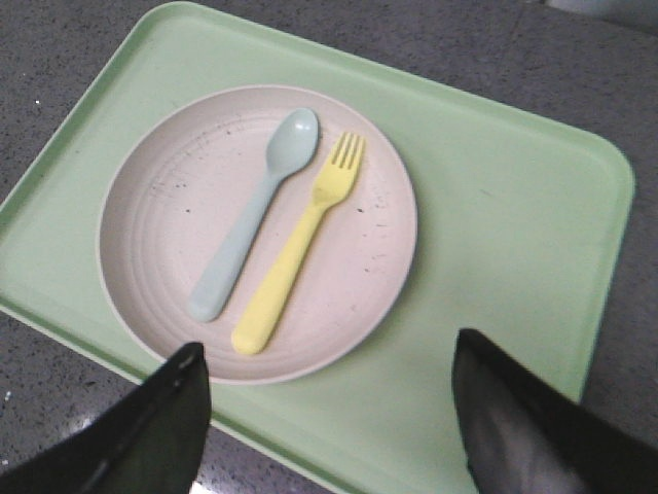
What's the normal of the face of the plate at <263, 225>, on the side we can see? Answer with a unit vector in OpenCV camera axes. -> (-0.07, -0.34, -0.94)
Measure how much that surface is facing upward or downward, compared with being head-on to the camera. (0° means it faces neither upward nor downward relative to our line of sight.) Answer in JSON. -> {"direction": "up", "degrees": 23}
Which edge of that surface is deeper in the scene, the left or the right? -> the left edge
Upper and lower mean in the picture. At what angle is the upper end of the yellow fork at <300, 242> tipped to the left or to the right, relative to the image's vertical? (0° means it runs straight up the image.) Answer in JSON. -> {"direction": "right", "degrees": 29}
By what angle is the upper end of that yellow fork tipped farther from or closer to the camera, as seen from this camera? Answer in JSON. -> {"direction": "farther", "degrees": 19}
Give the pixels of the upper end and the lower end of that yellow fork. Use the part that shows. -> <359, 135> and <240, 352>
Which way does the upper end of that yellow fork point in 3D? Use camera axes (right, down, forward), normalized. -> (0.44, -0.84, 0.32)
